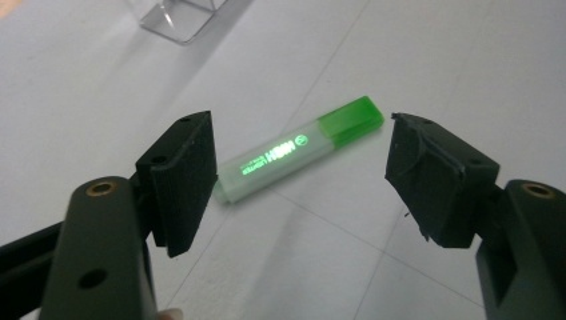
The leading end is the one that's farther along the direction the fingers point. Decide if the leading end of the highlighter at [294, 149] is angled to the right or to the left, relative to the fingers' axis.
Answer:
right
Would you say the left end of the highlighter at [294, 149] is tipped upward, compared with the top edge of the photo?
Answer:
no
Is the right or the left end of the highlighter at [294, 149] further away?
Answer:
right
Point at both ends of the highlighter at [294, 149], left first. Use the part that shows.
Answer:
[214, 191] and [377, 106]
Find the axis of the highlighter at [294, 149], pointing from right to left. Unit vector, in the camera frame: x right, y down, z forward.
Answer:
x=-0.88, y=0.46, z=-0.13
